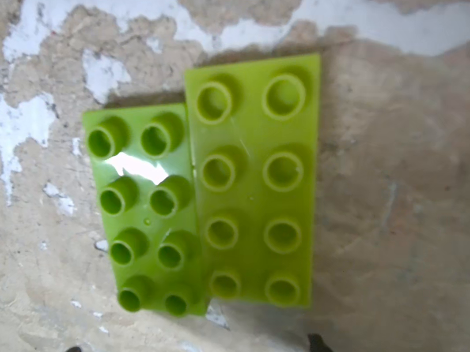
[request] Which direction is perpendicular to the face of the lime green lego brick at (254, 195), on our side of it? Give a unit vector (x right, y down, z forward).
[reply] [-0.12, 0.26, -0.96]
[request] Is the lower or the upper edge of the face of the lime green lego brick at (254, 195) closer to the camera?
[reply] upper
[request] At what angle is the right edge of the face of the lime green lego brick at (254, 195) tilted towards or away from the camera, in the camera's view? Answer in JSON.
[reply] {"direction": "towards", "degrees": 4}
